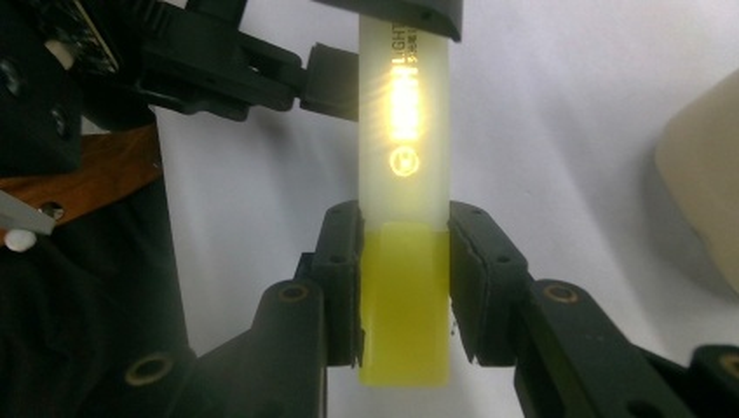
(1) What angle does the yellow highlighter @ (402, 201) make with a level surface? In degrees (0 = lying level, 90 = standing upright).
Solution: 5°
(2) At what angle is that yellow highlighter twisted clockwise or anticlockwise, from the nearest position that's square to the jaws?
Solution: 1° anticlockwise
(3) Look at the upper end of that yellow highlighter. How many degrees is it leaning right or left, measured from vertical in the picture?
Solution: 1° left
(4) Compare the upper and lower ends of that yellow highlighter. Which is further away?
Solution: upper
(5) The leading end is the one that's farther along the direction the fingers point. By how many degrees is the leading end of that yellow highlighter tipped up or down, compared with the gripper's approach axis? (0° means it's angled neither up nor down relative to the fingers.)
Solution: 65° up
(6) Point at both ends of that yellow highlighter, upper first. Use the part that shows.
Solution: (398, 14) and (406, 386)
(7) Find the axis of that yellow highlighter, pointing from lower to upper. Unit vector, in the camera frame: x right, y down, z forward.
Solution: (-0.01, -0.99, 0.11)
